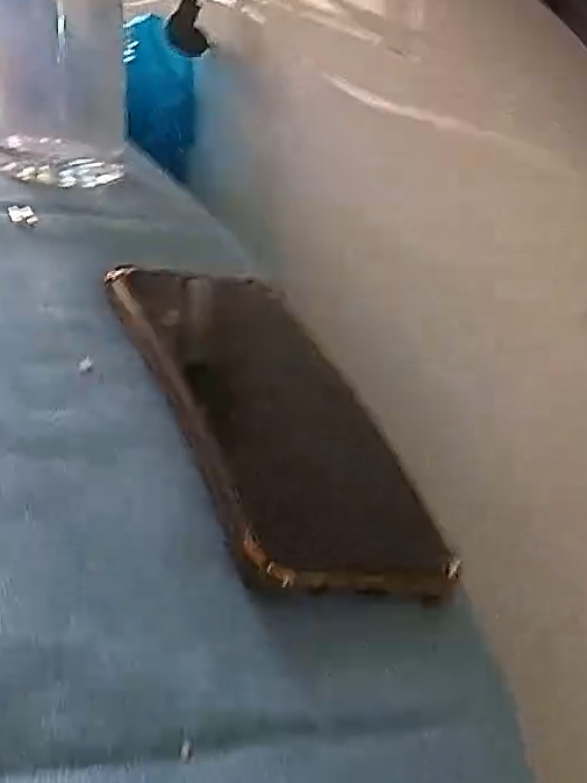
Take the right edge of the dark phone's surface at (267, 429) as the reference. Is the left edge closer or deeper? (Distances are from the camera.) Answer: closer
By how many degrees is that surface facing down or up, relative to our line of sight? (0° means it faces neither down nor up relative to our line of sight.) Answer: up by 54°
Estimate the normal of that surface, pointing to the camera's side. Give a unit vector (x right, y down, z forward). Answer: [0.30, -0.80, -0.51]
